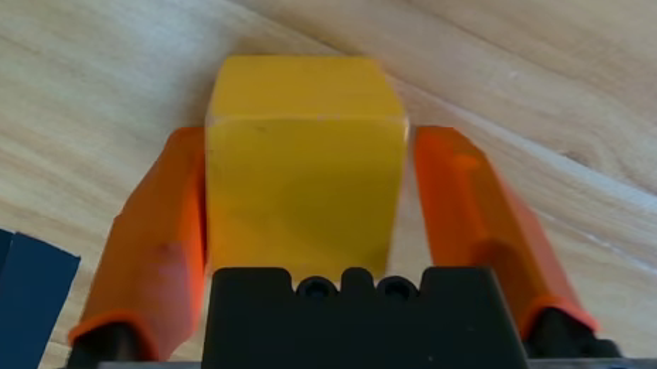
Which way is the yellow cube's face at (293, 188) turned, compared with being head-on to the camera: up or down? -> Down
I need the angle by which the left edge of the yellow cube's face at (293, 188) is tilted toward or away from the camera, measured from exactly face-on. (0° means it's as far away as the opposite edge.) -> 3 degrees toward
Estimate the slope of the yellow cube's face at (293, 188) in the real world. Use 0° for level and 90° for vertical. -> 2 degrees
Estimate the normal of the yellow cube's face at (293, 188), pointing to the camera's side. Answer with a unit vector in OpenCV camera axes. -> [0.10, 0.52, -0.85]
